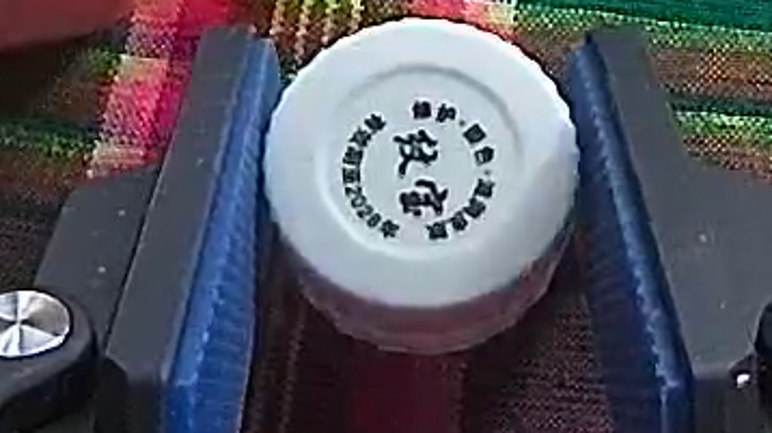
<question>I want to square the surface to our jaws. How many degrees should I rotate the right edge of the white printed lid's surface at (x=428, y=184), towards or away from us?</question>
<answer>turn it 5° away from us</answer>
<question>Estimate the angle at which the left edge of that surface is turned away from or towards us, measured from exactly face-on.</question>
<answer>4° away</answer>
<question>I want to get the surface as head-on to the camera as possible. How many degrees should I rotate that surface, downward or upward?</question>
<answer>turn it 12° down</answer>
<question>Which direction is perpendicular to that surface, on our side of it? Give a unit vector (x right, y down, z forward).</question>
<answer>[-0.10, -0.18, -0.98]</answer>
